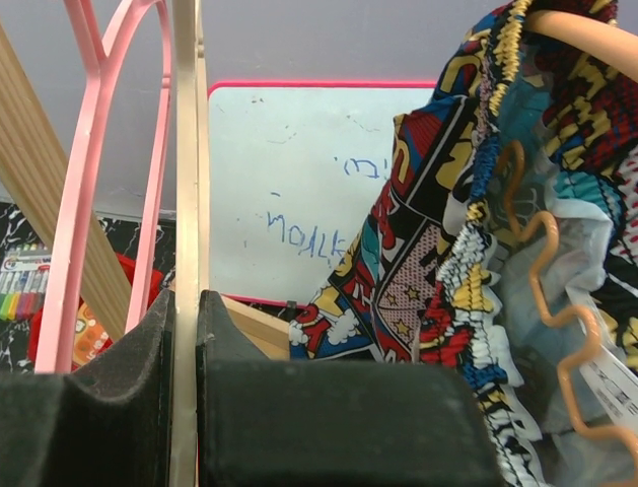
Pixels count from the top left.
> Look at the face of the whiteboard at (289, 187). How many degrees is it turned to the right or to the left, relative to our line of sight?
To the left by 8°
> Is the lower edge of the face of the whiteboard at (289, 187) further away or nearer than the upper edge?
Further away
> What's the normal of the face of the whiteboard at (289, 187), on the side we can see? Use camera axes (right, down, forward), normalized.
[-0.07, 0.27, -0.96]
